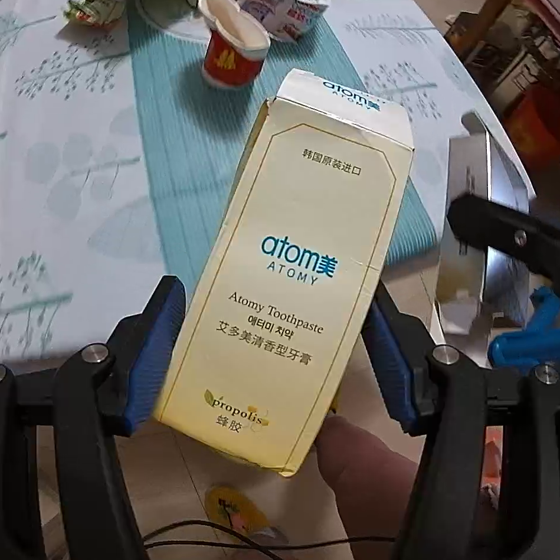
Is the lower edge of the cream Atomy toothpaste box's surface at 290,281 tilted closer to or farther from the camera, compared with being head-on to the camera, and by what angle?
0°
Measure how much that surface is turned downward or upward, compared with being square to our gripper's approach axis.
29° up
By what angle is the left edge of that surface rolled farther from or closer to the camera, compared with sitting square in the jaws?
3° farther
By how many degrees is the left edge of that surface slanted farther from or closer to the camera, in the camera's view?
2° closer
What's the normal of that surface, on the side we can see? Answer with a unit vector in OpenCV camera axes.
[0.01, 0.00, -1.00]
